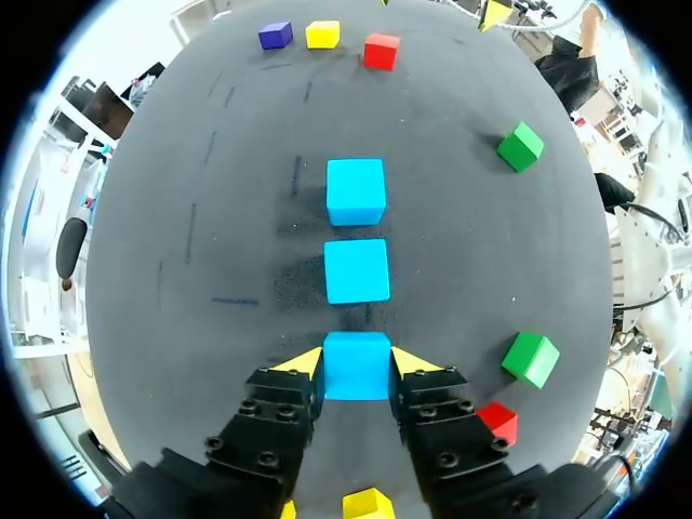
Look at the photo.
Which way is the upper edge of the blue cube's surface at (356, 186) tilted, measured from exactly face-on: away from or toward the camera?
Away.
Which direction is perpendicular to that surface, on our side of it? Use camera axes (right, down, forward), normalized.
[-0.01, -0.15, -0.99]
